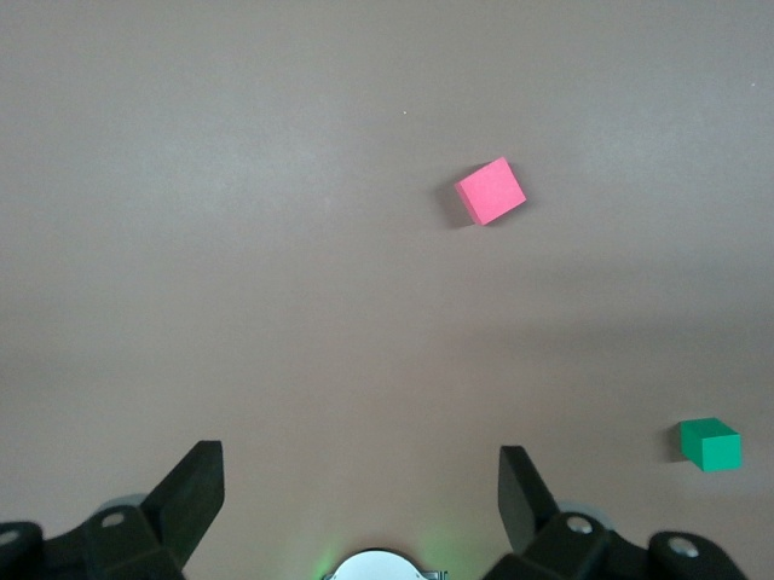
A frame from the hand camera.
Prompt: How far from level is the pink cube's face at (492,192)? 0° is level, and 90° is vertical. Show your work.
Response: Normal (right, down, forward): (-0.06, 0.18, -0.98)
Up: (-0.04, 0.17, -0.98)
Result: 1 deg

